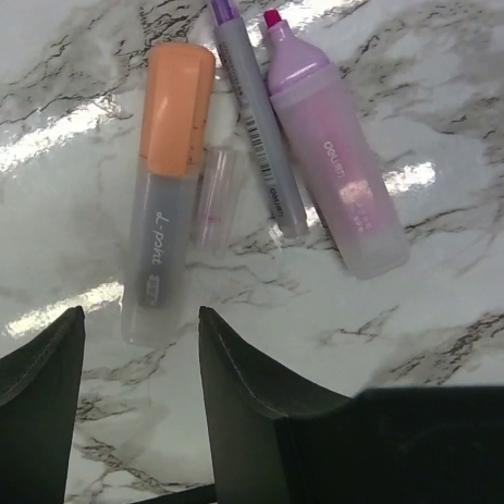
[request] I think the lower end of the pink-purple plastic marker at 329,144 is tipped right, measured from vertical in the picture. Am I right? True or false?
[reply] true
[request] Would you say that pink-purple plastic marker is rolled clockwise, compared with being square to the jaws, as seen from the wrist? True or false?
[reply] false
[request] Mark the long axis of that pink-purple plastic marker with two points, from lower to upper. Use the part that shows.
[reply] 382,273 and 272,8
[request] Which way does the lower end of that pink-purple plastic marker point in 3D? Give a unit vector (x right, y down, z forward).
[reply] (0.41, 0.87, 0.27)
